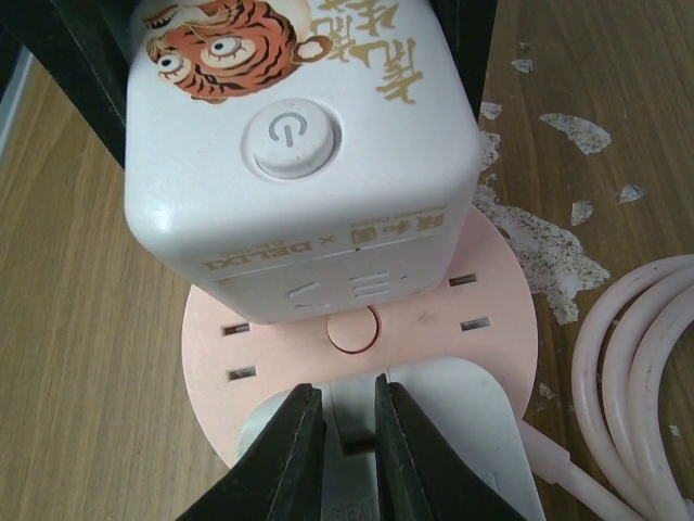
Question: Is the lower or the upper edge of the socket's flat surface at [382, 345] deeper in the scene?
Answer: The upper edge

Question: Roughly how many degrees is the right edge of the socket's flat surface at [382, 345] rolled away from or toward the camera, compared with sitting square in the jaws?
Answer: Toward the camera by 7 degrees

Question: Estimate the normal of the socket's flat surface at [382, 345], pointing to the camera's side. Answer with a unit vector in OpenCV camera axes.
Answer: [-0.14, -0.37, -0.92]

